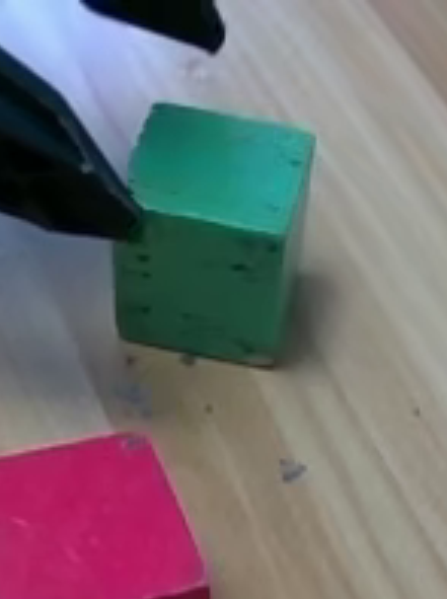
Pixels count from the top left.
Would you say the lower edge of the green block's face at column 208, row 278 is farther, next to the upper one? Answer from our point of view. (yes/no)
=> yes
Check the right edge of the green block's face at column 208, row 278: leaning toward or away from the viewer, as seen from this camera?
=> toward the viewer
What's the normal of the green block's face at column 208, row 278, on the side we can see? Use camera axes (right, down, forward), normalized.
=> (-0.19, 0.62, -0.76)
